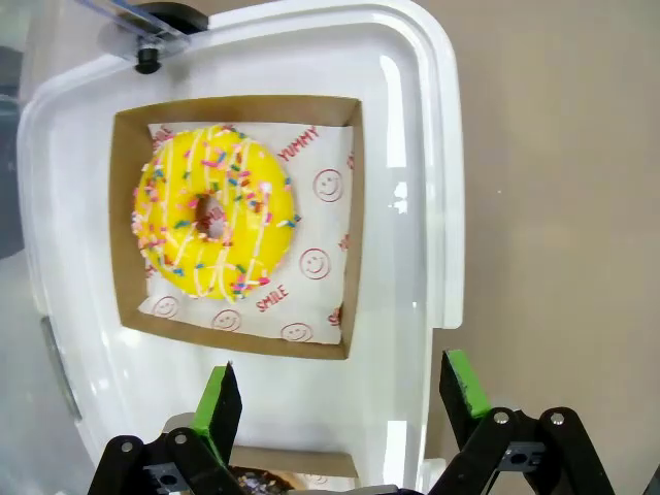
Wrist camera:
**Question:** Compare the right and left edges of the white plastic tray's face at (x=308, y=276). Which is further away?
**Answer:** Left

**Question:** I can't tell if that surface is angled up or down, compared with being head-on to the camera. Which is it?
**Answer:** Down

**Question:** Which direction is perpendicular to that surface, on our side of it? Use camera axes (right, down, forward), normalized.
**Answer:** (-0.13, 0.19, -0.97)

